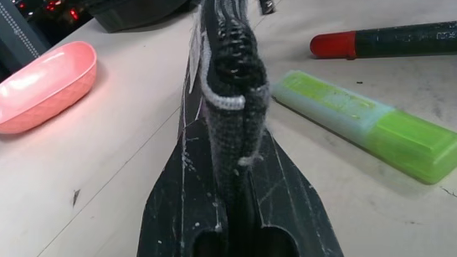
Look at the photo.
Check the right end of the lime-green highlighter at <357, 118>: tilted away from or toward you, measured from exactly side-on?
toward
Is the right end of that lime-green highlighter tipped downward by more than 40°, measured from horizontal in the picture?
no
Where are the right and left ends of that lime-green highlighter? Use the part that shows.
<455, 167> and <278, 78>
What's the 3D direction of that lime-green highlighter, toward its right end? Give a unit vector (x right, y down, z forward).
x=0.50, y=0.44, z=-0.75
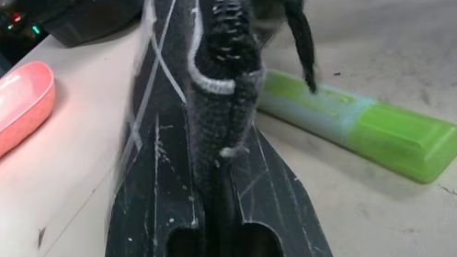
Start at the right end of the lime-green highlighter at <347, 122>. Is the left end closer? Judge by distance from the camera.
no
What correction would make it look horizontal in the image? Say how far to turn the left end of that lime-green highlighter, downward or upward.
turn it 20° down
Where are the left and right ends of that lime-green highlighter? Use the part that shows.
<260, 91> and <454, 160>
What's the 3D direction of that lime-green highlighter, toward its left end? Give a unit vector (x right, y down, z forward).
x=-0.59, y=-0.32, z=0.74
